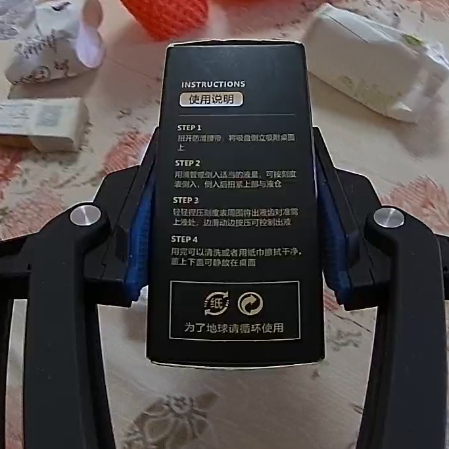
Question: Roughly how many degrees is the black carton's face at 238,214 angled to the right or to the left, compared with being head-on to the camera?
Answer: to the left by 3°

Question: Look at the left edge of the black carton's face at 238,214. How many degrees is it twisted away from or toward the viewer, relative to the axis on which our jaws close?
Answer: away from the viewer by 4°

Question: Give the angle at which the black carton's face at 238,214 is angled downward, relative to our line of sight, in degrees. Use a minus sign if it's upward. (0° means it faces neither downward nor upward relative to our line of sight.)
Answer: -12

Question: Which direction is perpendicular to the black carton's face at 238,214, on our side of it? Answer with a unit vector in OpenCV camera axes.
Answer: [-0.09, -0.19, -0.98]

